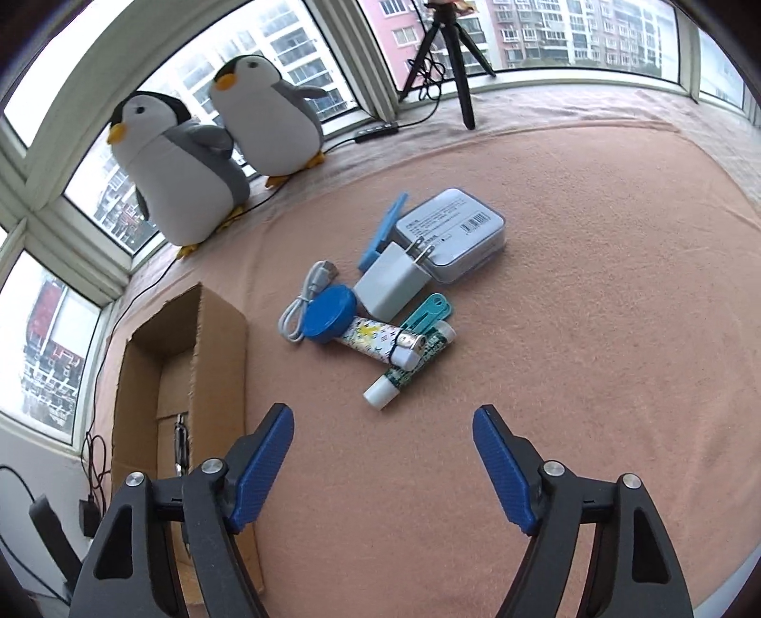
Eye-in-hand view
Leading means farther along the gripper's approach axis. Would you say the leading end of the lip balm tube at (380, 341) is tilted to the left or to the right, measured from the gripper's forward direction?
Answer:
to the left
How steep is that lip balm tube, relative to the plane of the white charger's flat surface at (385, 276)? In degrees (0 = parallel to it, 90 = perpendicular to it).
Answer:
8°
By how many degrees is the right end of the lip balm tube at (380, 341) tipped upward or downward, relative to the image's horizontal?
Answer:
21° downward
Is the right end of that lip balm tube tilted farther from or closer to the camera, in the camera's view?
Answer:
closer to the camera
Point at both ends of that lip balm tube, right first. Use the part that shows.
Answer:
(421, 357) and (340, 326)
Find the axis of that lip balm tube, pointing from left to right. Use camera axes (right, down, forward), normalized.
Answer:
x=0.66, y=0.17, z=-0.73
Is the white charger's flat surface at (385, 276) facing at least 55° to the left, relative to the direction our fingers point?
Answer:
no
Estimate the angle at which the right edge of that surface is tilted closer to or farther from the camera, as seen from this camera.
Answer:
37° closer to the camera
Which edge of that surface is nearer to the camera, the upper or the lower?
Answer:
the lower edge
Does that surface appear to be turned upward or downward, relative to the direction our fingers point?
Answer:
upward
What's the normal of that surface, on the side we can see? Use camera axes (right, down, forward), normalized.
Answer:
x=-0.58, y=-0.25, z=-0.77
